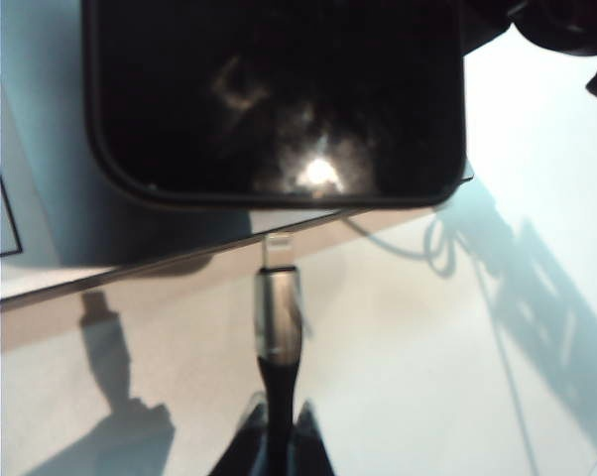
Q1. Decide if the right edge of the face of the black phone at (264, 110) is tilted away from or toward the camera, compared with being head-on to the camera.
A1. away

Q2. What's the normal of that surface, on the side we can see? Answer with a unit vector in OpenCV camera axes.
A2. [0.41, 0.05, -0.91]

